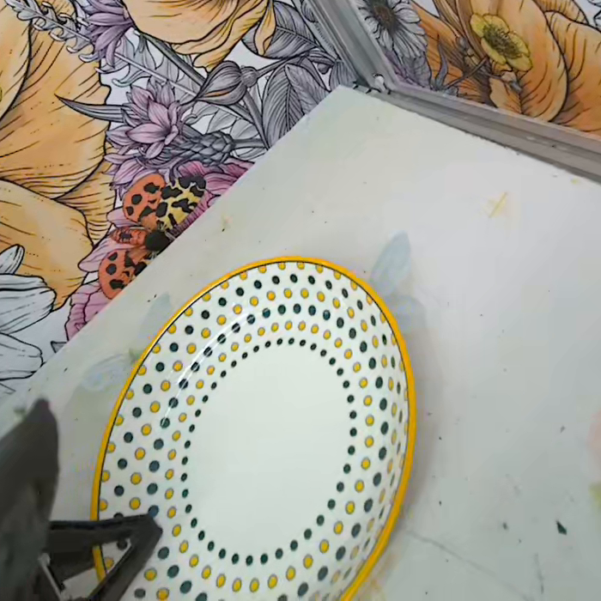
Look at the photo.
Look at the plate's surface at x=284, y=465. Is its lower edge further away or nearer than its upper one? Nearer.
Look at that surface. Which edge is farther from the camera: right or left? Left.
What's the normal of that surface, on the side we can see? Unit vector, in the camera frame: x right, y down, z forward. x=-0.43, y=-0.47, z=-0.77
